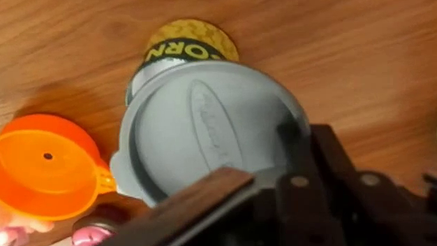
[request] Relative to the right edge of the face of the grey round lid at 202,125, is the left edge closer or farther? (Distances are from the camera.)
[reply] Farther.
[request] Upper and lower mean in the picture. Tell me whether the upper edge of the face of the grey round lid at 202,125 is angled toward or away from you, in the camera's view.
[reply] Toward.
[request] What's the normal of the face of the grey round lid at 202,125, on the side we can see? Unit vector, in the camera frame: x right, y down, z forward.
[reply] [-0.21, 0.43, -0.88]
